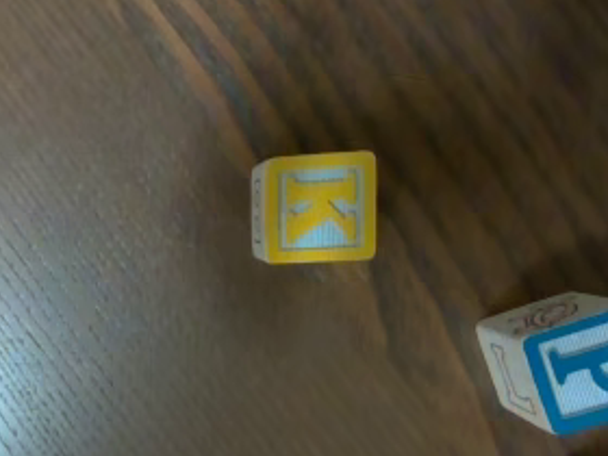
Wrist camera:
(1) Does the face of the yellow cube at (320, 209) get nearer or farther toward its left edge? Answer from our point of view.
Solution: nearer
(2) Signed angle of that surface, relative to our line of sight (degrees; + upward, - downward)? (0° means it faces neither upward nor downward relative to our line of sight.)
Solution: 0
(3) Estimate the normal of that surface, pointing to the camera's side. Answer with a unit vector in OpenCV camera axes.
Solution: x=0.19, y=0.02, z=-0.98
